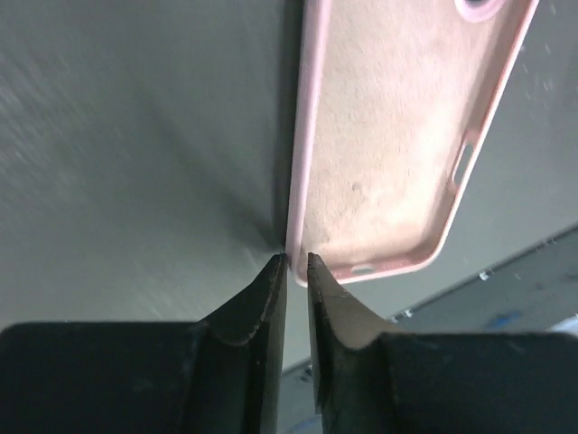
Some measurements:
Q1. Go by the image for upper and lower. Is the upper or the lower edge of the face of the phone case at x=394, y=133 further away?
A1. Lower.

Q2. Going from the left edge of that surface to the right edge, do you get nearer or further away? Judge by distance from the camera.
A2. Further away.

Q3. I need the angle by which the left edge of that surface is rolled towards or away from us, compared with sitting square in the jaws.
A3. 19° towards.

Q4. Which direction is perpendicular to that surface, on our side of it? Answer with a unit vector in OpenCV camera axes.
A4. x=0.31, y=0.56, z=-0.77

